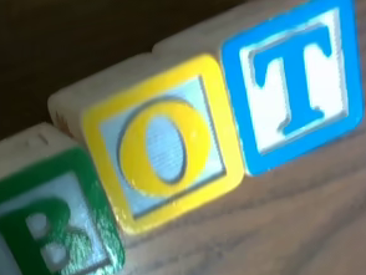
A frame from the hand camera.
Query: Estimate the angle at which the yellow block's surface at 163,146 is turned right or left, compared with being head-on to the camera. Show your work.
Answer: Normal (right, down, forward): [0.47, 0.18, -0.87]
Result: Right by 26°.
